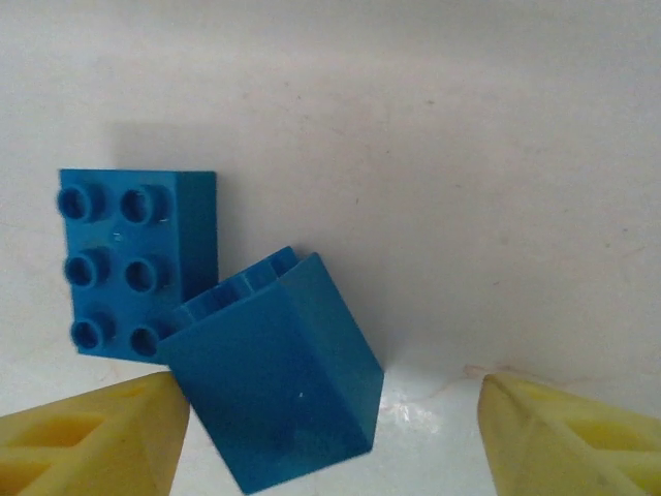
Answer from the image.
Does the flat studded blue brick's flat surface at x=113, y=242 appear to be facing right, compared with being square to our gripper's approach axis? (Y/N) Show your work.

Normal (right, down, forward): x=-0.22, y=0.17, z=-0.96
Fingers: x=0.01, y=-0.45, z=0.89
Result: N

